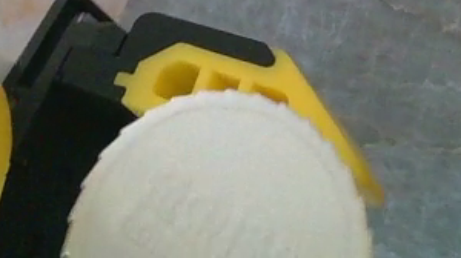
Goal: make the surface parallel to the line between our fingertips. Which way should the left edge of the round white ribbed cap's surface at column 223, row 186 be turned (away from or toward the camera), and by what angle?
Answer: turn it 3 degrees toward the camera
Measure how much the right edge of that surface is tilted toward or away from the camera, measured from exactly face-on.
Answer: 4 degrees toward the camera
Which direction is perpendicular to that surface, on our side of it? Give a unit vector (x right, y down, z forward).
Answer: [-0.07, -0.15, -0.99]
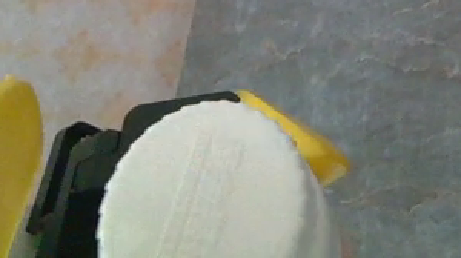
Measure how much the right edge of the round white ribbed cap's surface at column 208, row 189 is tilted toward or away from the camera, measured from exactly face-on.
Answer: 14 degrees toward the camera
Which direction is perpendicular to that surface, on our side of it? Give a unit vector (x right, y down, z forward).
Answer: [-0.20, -0.32, -0.93]
